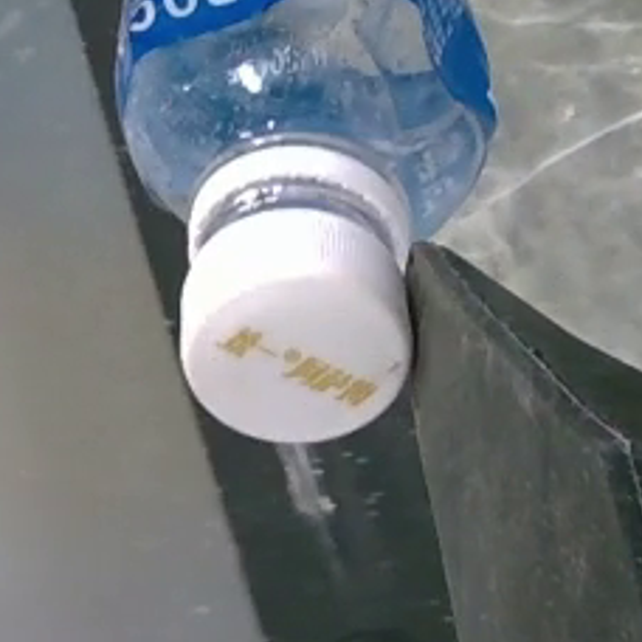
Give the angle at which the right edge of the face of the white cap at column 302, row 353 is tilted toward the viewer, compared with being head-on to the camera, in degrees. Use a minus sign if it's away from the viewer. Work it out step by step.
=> Normal (right, down, forward): x=0.01, y=0.64, z=-0.77
Result: 0
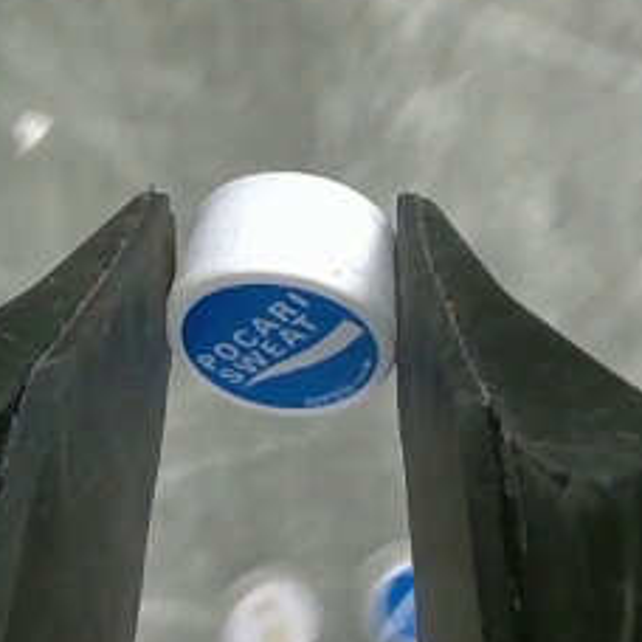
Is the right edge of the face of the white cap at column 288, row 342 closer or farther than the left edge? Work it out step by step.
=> Normal (right, down, forward): x=-0.09, y=0.81, z=-0.57
Result: closer
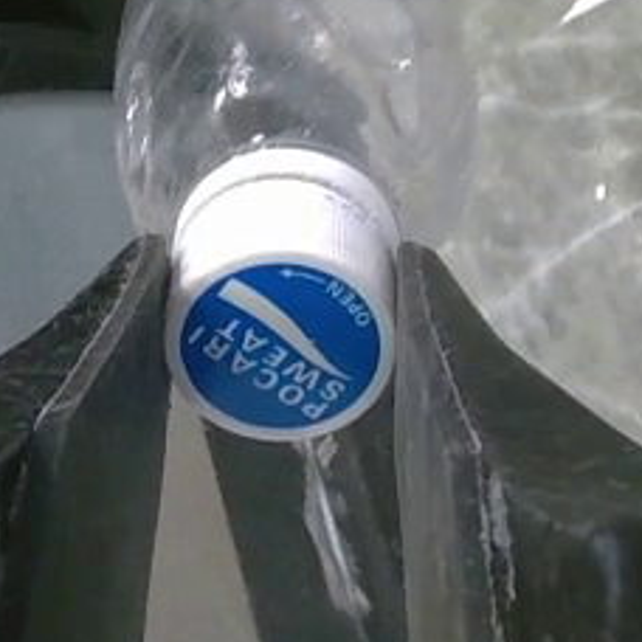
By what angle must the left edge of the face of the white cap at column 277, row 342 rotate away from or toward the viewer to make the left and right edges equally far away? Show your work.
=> Normal (right, down, forward): x=-0.03, y=0.54, z=-0.84
Result: turn it 5 degrees toward the viewer
